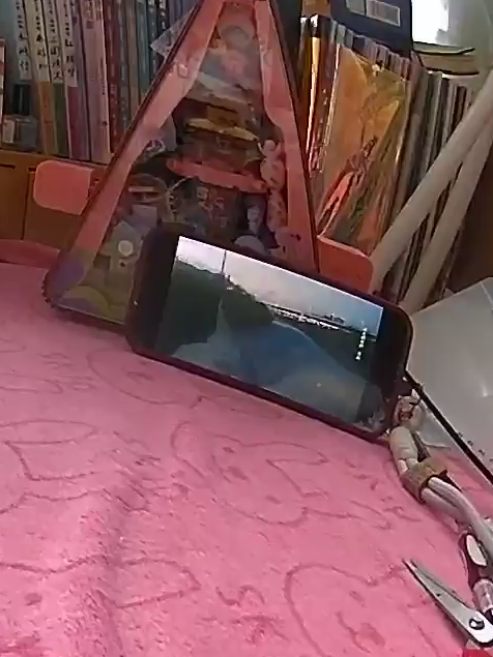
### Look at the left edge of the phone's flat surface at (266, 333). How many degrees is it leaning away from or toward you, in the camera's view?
Toward by 3°.

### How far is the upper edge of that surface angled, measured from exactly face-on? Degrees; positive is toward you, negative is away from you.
-9

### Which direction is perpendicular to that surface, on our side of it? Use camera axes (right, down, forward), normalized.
(0.03, -0.17, -0.99)

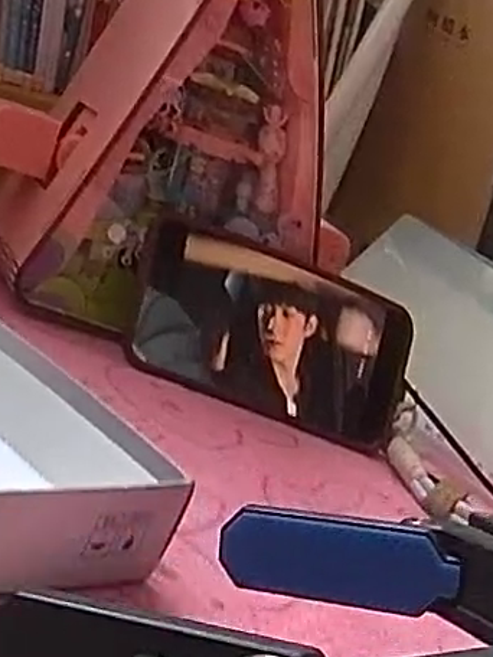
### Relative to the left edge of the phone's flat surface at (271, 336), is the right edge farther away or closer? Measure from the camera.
Farther away.

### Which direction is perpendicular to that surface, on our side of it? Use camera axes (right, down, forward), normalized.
(0.40, -0.01, -0.92)

